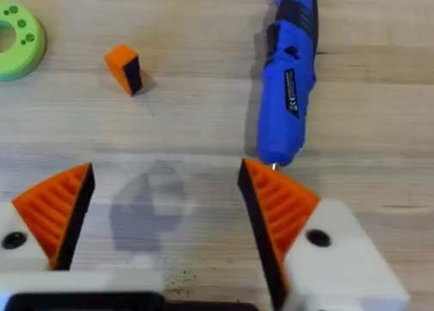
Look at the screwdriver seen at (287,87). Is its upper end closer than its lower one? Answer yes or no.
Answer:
No.
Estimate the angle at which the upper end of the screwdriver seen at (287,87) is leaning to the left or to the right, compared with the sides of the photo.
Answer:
To the right by 8°.
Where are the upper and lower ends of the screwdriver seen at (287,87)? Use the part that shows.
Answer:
(299,0) and (275,166)
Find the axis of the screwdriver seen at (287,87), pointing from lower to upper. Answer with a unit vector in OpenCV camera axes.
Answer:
(0.16, -0.98, 0.15)
